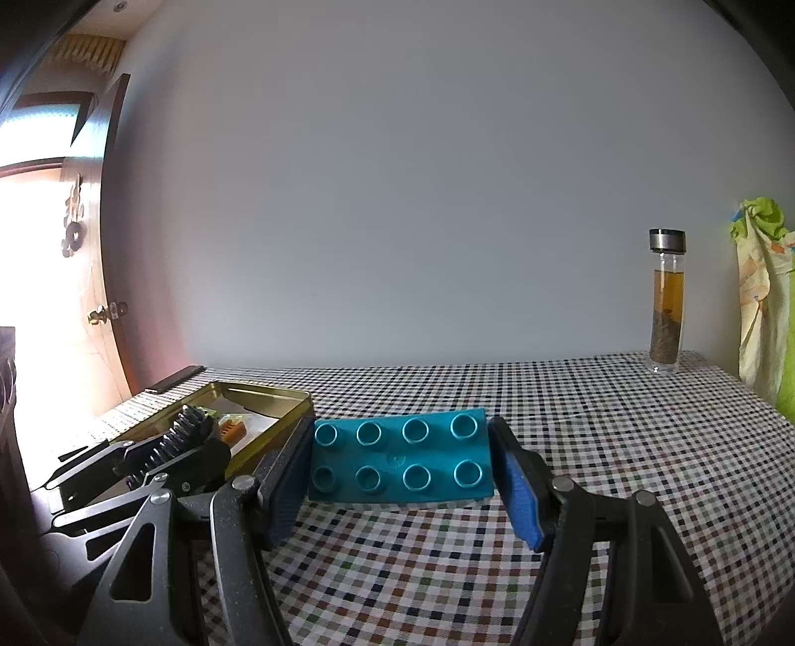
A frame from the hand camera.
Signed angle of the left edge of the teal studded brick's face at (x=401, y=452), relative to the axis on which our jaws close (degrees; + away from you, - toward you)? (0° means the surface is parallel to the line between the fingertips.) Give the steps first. Normal (right, down, forward): (-0.19, -0.58, -0.79)
Line between the fingertips: (1.00, 0.00, -0.01)
Result: 11
